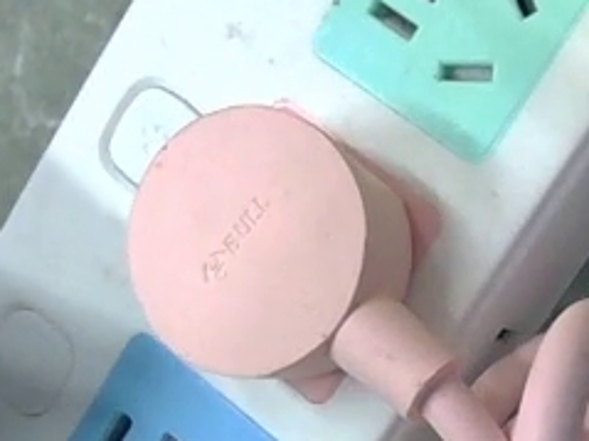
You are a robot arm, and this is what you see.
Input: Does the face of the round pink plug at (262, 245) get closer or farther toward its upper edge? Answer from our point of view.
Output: Farther.
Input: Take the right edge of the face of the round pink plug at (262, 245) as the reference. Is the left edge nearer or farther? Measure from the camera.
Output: Farther.
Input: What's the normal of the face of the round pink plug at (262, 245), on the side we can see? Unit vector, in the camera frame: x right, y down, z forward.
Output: x=-0.46, y=-0.16, z=-0.88
